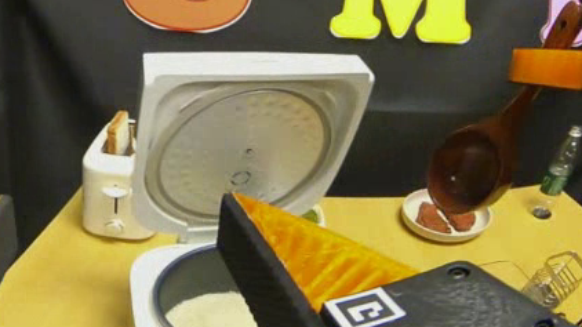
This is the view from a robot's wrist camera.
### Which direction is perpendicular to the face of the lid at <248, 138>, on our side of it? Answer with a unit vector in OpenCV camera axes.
[0.38, 0.65, -0.65]

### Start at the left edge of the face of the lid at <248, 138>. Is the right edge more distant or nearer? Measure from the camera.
More distant

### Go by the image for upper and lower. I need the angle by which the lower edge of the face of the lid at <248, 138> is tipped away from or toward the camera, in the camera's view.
40° away

